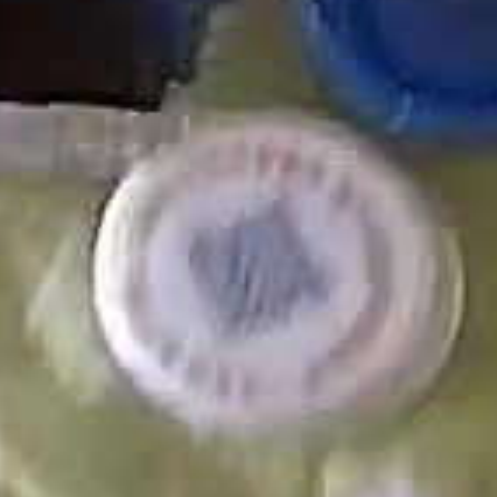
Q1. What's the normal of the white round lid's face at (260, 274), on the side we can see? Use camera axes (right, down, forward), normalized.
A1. [-0.24, -0.10, -0.96]

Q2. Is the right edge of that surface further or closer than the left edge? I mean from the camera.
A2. closer

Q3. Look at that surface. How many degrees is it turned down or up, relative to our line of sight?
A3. up by 5 deg

